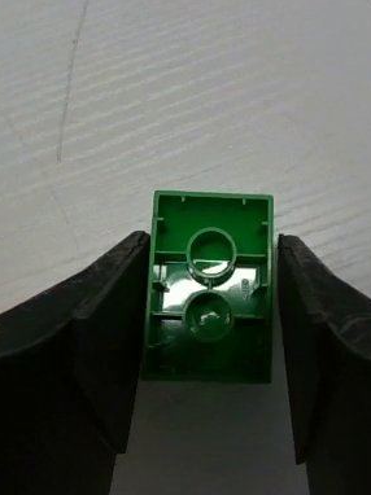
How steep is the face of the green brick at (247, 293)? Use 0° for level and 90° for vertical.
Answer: 1°
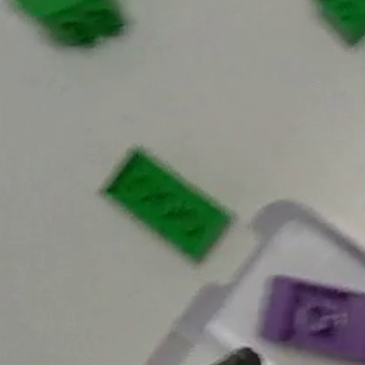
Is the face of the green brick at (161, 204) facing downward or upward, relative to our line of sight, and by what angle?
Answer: 11° upward
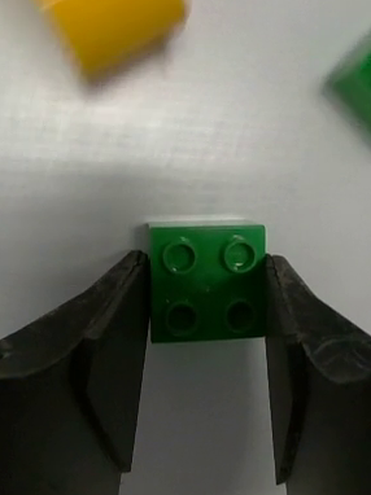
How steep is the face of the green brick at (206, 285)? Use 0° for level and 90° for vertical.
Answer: 5°
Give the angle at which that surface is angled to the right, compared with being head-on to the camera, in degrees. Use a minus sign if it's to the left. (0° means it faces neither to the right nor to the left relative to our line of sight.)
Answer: 6
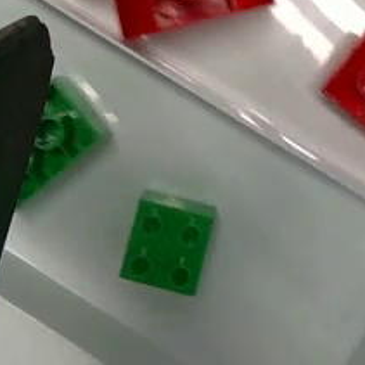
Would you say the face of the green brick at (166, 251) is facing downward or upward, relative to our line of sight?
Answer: Downward
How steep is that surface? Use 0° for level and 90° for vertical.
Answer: 2°
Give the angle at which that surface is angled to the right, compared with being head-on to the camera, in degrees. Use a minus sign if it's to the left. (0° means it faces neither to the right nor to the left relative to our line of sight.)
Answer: -6
